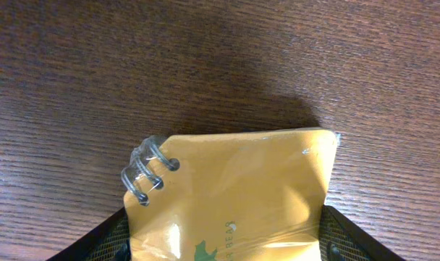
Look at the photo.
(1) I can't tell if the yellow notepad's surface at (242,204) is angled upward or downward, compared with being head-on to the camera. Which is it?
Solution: downward
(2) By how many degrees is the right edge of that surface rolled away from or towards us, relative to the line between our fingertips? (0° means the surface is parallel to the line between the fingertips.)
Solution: 5 degrees away from us
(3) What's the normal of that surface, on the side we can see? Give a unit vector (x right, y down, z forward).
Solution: (0.05, 0.11, -0.99)
